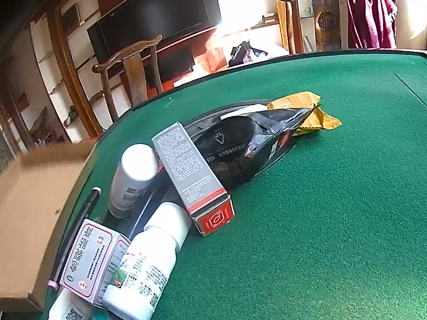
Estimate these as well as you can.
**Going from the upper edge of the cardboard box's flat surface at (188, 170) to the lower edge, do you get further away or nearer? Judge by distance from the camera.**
nearer

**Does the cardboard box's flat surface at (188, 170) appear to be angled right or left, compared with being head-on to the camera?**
left

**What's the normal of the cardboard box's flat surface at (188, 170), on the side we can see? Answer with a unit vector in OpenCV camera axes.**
[-0.20, -0.65, -0.73]

